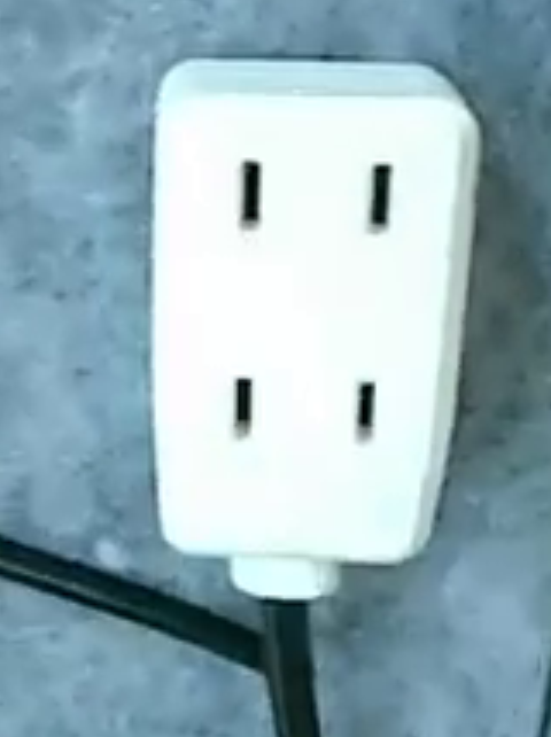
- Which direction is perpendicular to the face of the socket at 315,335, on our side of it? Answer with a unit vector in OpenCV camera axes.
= (0.04, 0.43, -0.90)
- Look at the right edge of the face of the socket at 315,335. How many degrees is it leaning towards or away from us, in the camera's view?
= 4 deg away
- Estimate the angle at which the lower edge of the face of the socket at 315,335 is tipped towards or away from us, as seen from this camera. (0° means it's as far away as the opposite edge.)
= 24 deg away
